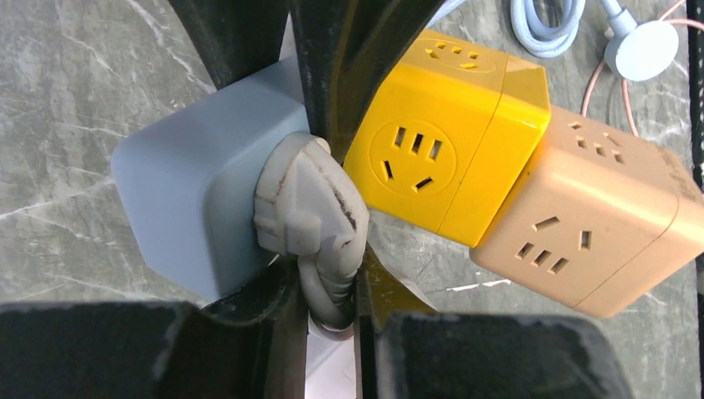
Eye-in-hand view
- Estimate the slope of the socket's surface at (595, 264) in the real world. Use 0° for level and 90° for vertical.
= 46 degrees.
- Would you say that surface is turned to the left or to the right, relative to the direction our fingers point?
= Left.
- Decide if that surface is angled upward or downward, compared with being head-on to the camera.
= Down.
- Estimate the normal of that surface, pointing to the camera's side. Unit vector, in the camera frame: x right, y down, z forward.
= x=-0.36, y=0.54, z=-0.76
